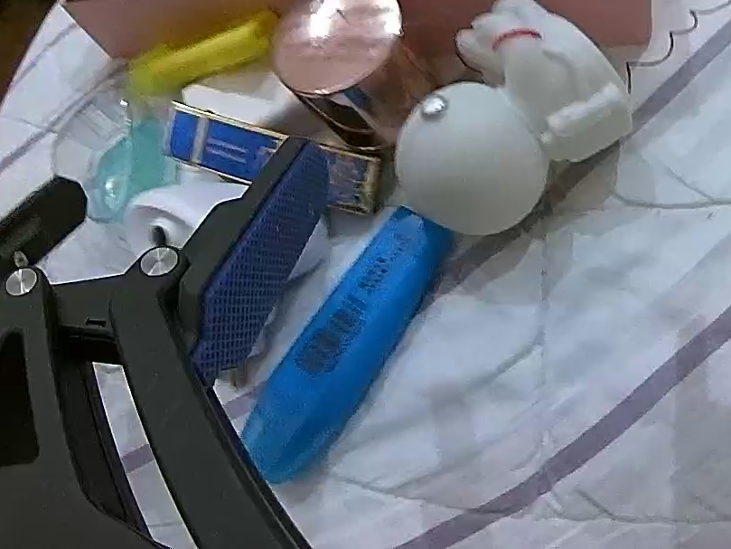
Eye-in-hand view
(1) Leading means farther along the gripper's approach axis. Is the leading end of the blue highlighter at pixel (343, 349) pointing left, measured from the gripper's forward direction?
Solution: No
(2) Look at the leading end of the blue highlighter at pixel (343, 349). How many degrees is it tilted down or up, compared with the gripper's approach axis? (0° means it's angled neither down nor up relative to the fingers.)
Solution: Up by 33°
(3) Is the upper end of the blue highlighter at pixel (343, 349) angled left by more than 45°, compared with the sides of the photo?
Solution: No
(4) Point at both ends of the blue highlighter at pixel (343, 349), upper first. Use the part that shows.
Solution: (429, 218) and (257, 474)
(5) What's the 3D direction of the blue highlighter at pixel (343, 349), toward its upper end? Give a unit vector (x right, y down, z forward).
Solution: x=0.56, y=-0.83, z=0.06
